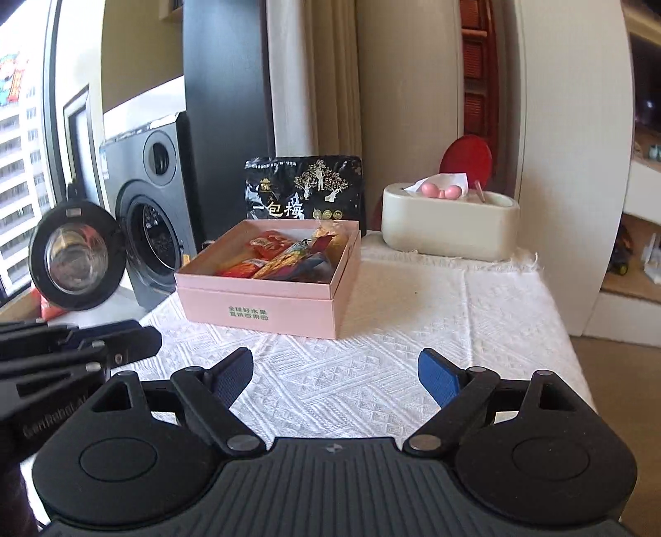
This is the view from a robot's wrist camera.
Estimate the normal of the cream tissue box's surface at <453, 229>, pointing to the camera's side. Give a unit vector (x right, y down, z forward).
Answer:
[-0.31, 0.44, -0.84]
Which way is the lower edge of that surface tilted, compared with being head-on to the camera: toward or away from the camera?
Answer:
Away
